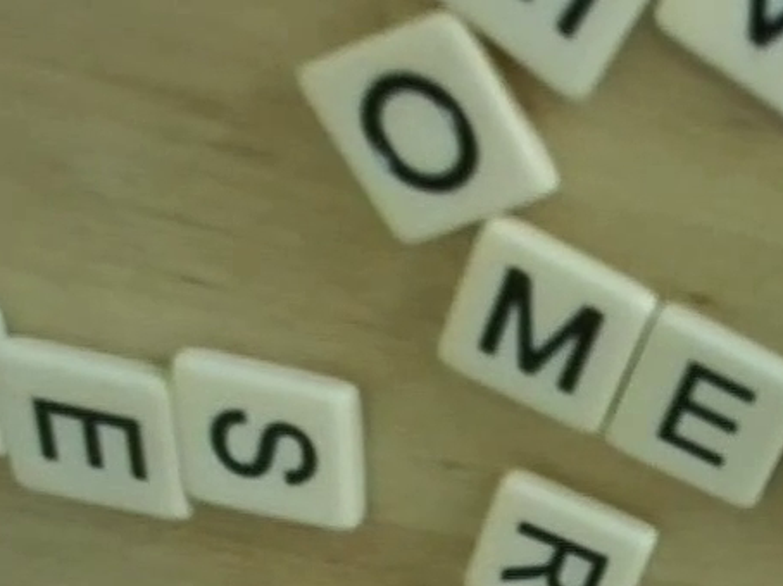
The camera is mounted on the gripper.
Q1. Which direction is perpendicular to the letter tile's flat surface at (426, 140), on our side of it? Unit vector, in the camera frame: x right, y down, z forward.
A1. x=-0.40, y=0.33, z=-0.85

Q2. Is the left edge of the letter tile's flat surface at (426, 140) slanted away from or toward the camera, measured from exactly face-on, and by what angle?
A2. 24° away

